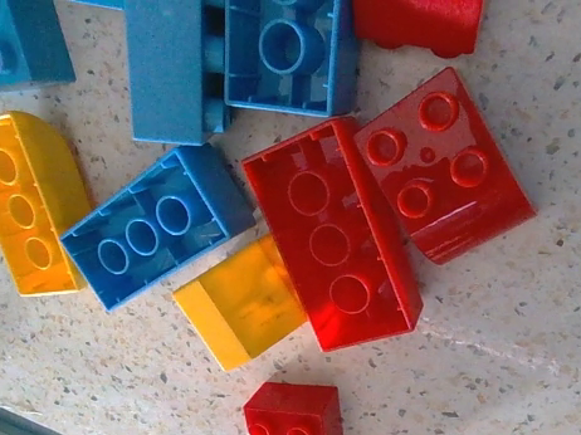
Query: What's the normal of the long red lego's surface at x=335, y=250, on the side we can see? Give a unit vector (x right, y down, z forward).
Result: (-0.38, 0.18, -0.91)
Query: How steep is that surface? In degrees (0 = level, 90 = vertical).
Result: 3°.
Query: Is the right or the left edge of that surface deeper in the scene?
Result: Left.
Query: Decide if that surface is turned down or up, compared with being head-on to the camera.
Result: Down.
